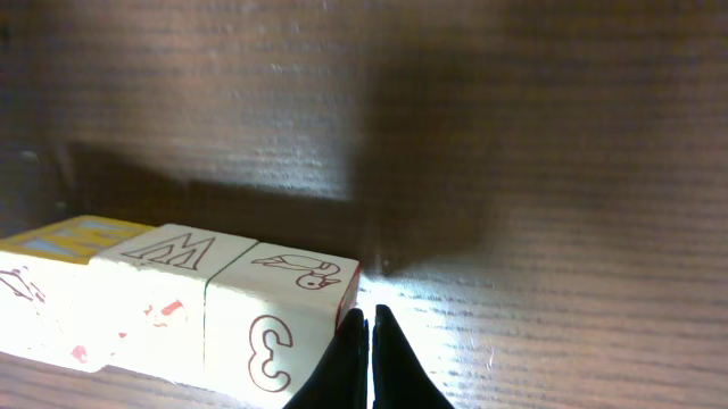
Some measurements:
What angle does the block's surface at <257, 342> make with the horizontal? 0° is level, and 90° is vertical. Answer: 3 deg
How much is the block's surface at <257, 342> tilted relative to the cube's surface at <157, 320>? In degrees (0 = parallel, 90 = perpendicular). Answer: 1 deg
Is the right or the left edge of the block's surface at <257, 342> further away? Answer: the left edge
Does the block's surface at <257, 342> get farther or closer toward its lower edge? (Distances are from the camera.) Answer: farther
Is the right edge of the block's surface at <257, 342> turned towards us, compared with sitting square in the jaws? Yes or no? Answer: yes
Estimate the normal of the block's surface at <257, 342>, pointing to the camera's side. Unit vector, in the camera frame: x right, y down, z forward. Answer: (-0.15, 0.19, -0.97)
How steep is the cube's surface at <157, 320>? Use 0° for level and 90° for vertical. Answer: 3 deg
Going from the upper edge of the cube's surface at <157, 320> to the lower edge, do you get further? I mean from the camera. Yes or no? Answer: yes
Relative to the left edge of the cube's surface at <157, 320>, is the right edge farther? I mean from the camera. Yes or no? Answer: no
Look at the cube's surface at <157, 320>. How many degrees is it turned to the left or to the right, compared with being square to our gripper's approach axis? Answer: to the left by 8 deg
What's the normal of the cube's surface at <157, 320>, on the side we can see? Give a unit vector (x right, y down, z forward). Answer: (-0.14, 0.19, -0.97)
